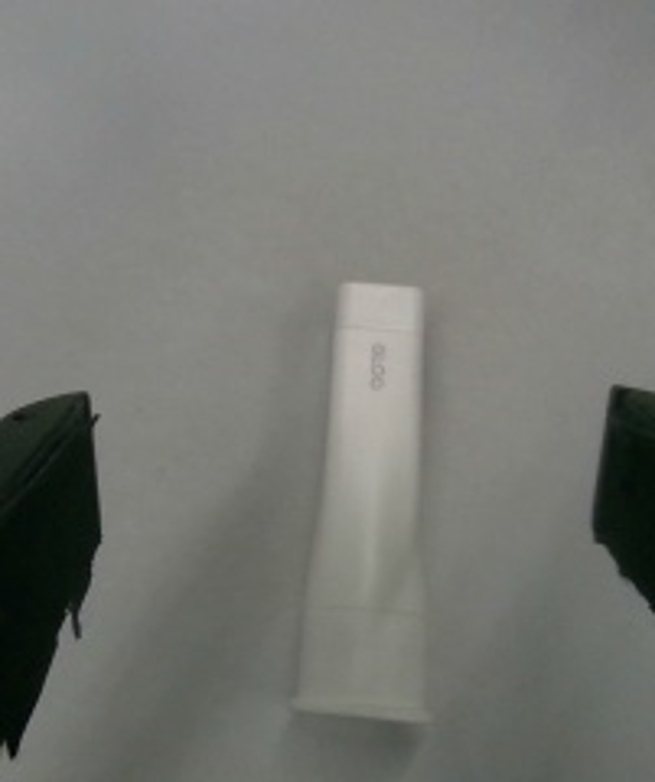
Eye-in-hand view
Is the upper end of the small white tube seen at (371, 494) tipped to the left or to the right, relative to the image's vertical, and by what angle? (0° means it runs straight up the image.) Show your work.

Ends: upper (379, 286); lower (361, 717)
Result: Right by 2°.

